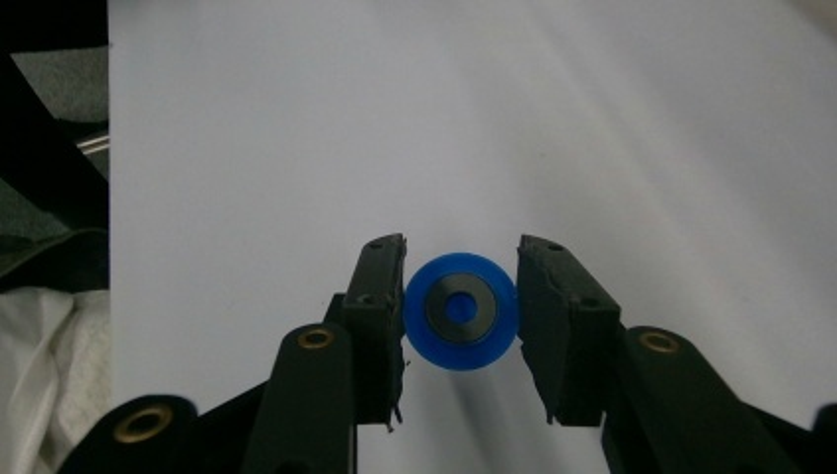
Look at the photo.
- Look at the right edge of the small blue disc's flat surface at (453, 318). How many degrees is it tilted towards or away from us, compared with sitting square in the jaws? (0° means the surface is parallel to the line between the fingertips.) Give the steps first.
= Normal (right, down, forward): [-0.18, -0.15, -0.97]
Line between the fingertips: [1.00, 0.01, 0.01]
Result: 11° towards us.
